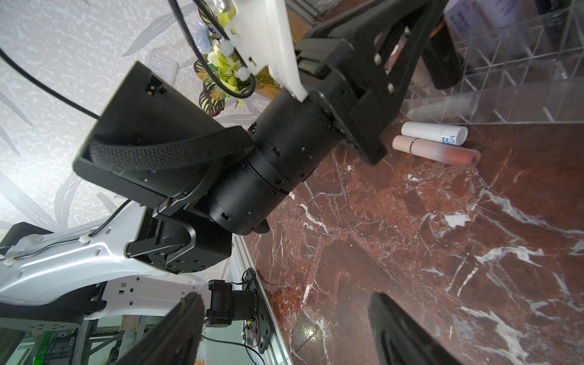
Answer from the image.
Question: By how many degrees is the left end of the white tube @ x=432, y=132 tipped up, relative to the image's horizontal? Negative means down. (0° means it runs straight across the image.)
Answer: 9

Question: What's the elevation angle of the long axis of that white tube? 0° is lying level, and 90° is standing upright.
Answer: 1 degree

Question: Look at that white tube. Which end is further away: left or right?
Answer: the left end

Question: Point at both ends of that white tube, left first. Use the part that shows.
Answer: x=402, y=127 and x=466, y=137

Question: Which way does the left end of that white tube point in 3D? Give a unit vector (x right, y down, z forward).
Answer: x=-0.40, y=-0.34, z=0.85

